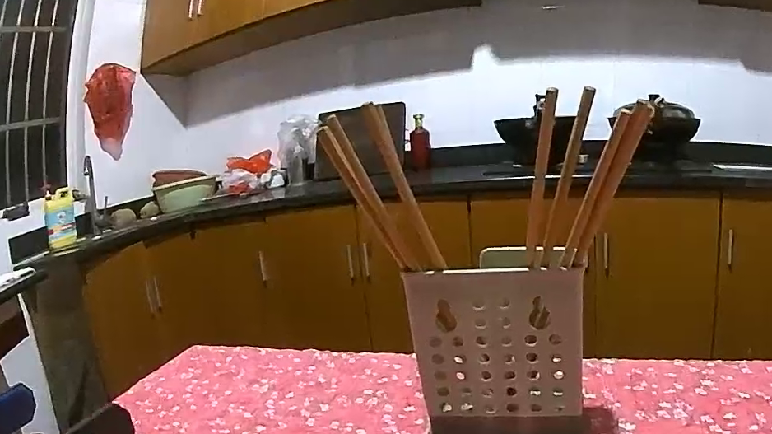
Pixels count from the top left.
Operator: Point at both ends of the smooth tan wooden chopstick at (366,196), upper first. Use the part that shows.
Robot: (324,119) and (411,273)
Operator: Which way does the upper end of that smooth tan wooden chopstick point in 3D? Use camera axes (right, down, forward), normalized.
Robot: x=-0.51, y=-0.83, z=-0.22
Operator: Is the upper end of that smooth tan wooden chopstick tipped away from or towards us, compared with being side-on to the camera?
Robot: towards us
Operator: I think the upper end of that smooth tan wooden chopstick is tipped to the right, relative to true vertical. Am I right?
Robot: nope
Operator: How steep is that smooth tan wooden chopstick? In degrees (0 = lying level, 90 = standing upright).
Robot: 64 deg
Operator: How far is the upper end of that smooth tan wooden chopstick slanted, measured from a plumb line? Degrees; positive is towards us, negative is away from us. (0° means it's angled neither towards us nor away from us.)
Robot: 7
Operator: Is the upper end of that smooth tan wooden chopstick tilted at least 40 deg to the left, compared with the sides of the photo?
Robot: nope
